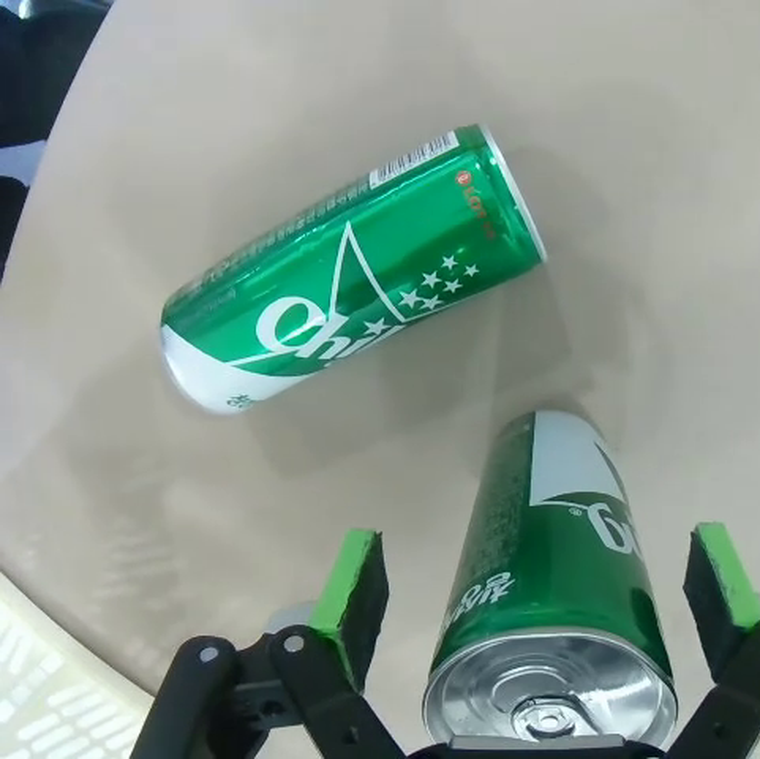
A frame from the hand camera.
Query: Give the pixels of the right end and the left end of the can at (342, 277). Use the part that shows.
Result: (516, 186) and (174, 380)
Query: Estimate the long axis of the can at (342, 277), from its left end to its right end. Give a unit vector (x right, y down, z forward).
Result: x=0.85, y=-0.42, z=-0.32
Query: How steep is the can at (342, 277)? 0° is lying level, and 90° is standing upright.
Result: 1°
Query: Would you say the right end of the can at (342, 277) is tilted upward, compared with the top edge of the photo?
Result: yes
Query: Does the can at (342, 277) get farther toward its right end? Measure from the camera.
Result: no
